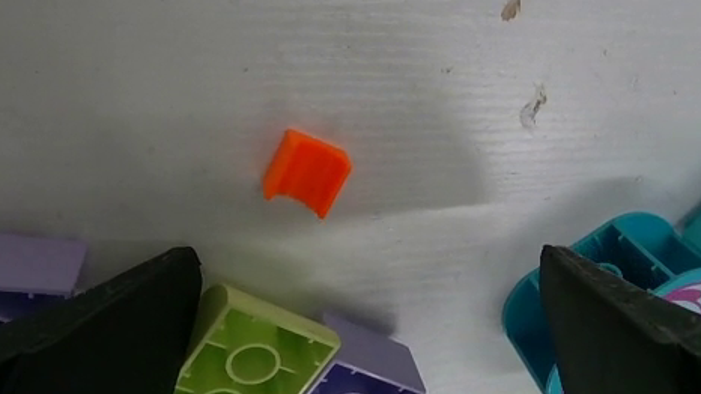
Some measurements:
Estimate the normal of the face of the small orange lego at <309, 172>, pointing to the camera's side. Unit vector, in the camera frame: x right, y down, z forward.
x=-0.01, y=0.31, z=-0.95
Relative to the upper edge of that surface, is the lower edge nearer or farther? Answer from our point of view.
Farther.
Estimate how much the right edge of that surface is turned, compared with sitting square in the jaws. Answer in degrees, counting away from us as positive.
3
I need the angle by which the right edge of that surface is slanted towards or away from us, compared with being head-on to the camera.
5° towards.
